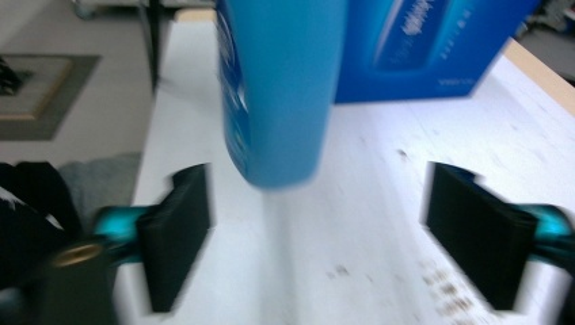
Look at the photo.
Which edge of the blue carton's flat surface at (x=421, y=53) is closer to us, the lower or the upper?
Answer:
upper
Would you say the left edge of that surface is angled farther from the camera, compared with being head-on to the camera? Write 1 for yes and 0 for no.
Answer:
0
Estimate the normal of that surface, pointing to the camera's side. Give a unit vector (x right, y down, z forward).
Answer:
(0.14, 0.78, -0.60)
